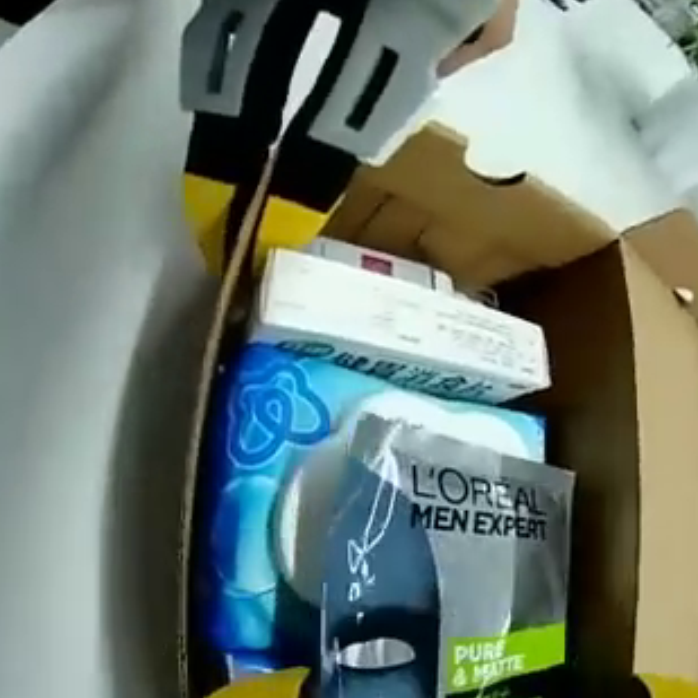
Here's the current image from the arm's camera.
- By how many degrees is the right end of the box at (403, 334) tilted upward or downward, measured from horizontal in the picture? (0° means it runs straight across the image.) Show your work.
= Ends: right (548, 382); left (256, 295)
Result: Downward by 17°
